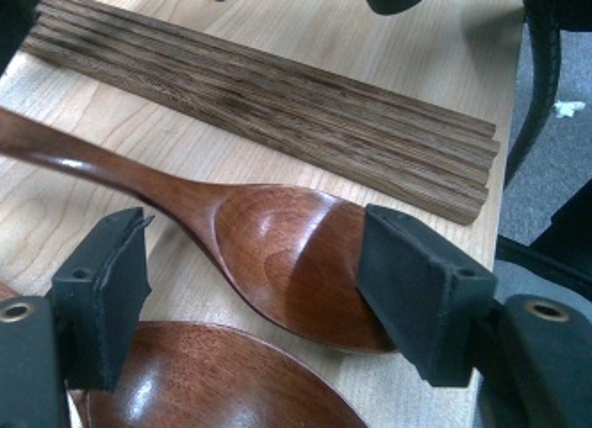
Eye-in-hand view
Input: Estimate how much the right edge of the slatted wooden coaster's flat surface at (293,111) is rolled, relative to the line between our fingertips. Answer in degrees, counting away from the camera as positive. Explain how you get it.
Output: Normal (right, down, forward): (0.18, -0.49, -0.85)
Line between the fingertips: (0.98, 0.00, 0.21)
Result: 0
